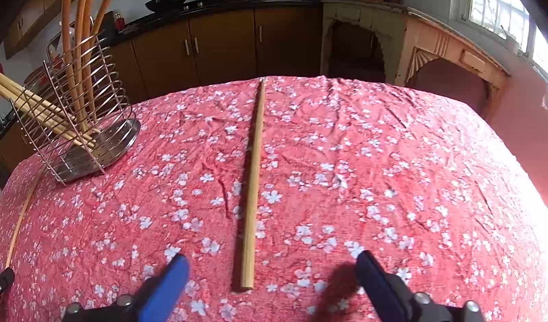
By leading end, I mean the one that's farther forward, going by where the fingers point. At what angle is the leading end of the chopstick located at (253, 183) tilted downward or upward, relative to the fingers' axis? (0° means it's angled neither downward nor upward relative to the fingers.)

Up by 39 degrees.

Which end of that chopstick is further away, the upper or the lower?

Upper.

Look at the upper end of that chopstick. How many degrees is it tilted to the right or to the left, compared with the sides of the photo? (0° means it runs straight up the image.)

Right by 5 degrees.

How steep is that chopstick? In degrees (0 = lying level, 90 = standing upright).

0 degrees.

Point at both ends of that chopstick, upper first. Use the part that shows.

(263, 79) and (246, 288)

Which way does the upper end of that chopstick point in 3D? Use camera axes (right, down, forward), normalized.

[0.00, -0.69, 0.73]

